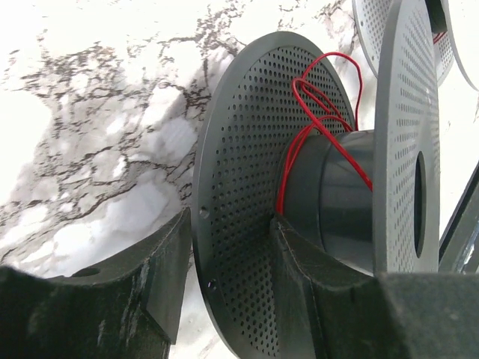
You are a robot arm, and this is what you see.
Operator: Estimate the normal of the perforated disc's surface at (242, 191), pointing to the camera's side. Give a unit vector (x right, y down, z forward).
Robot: x=0.72, y=-0.02, z=-0.69
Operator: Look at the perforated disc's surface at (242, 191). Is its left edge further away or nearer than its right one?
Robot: Nearer.
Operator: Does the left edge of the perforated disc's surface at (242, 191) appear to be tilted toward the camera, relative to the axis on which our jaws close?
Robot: Yes.
